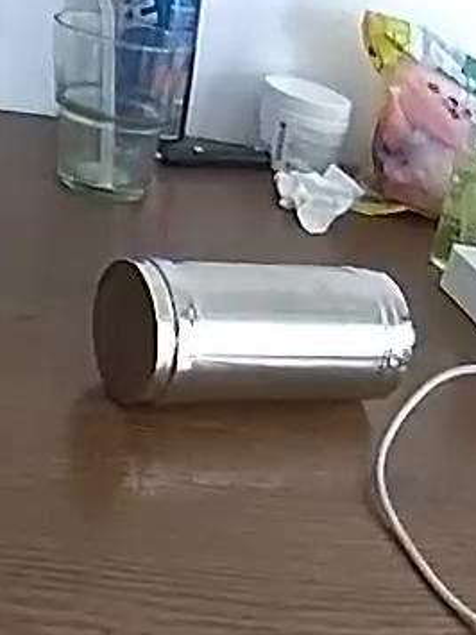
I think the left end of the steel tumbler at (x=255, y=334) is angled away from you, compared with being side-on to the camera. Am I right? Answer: No
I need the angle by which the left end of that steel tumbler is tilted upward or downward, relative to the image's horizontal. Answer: 0 degrees
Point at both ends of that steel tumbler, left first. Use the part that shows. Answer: (x=91, y=337) and (x=416, y=334)
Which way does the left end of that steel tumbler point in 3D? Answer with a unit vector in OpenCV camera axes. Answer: (-0.85, 0.02, -0.53)
